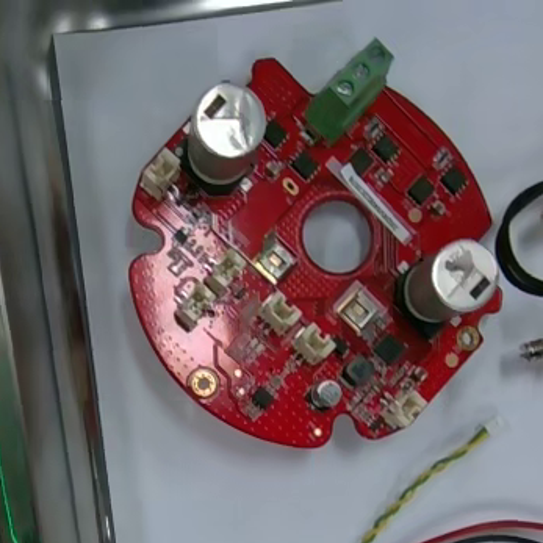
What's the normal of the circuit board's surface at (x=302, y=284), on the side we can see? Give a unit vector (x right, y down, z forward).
x=0.24, y=-0.28, z=-0.93
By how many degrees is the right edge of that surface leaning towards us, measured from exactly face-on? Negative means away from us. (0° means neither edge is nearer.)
-18
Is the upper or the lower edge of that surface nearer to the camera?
Lower
